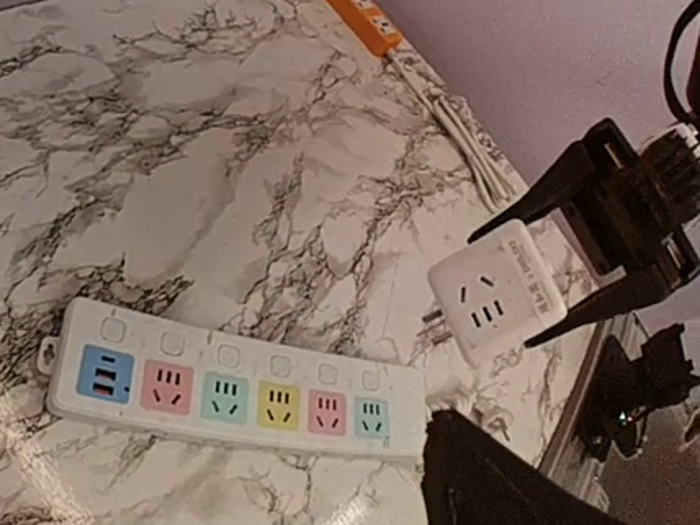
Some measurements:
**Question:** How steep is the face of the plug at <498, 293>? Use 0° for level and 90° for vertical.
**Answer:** 62 degrees

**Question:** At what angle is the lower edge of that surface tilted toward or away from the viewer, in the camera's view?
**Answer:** 0 degrees

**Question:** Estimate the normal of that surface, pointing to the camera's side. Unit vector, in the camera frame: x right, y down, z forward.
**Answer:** x=-0.35, y=-0.05, z=-0.93

